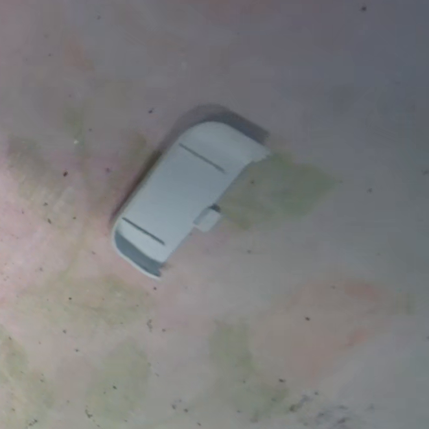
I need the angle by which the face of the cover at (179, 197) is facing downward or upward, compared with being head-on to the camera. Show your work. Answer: Normal (right, down, forward): x=0.45, y=0.18, z=-0.87
Result: 10 deg down
